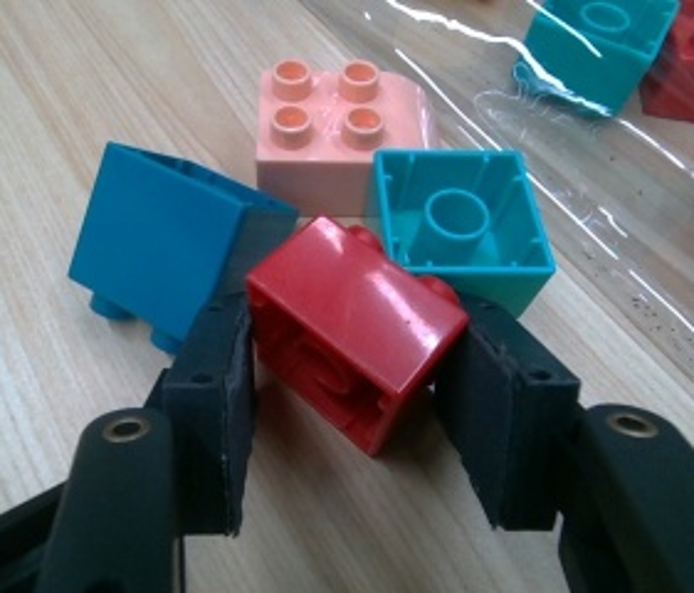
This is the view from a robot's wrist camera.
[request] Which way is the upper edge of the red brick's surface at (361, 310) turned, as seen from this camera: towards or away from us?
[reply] away
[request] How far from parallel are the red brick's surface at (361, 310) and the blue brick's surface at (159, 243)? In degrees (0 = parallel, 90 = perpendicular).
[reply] 38°
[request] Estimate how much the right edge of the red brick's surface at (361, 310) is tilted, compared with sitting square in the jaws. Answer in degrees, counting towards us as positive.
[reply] 0
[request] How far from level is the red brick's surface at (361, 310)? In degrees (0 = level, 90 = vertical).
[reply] 3°
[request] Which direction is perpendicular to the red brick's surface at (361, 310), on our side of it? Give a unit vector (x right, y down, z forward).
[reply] [0.08, -0.47, -0.88]
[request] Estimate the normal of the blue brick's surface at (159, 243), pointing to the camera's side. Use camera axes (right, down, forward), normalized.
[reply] [-0.22, 0.11, -0.97]
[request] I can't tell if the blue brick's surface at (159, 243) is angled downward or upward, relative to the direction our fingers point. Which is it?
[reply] up
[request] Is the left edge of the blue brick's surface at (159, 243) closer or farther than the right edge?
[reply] farther
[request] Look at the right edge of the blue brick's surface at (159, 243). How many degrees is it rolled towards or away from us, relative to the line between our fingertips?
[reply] 18° towards
